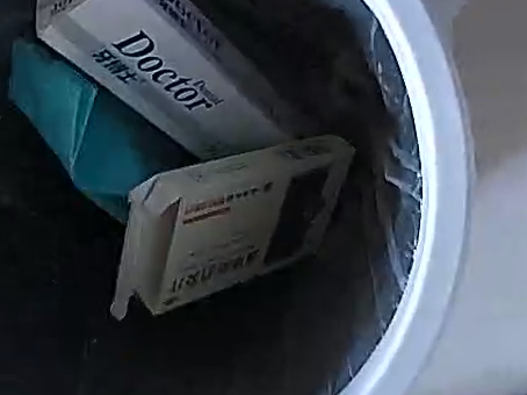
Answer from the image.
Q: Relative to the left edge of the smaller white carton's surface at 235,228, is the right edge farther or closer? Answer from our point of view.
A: farther
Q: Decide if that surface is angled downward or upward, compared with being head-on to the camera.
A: downward
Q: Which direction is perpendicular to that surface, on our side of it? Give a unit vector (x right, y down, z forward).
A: x=0.62, y=0.53, z=-0.58
